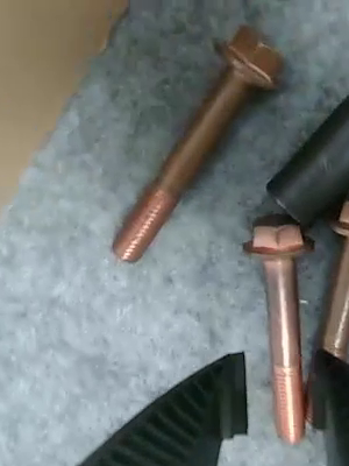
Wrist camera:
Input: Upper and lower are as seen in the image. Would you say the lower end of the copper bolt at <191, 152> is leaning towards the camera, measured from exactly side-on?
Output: No.
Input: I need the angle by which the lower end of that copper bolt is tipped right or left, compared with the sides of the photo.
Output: 34 degrees left.
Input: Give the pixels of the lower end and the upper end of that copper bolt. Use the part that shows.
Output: <120, 258> and <266, 40>
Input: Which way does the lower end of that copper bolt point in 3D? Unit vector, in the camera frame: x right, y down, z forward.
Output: (-0.53, 0.76, 0.39)
